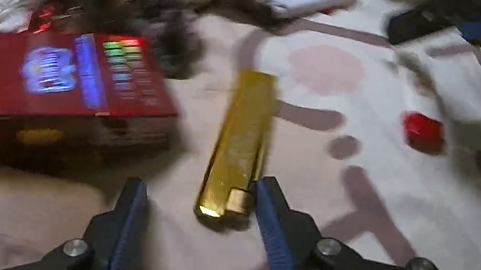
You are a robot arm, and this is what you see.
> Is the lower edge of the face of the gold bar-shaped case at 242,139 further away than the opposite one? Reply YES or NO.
NO
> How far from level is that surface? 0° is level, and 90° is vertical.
4 deg
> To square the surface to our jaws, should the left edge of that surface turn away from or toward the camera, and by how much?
turn it 1 deg away from the camera
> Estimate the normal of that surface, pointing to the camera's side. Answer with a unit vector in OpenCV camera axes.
[0.14, -0.55, -0.83]
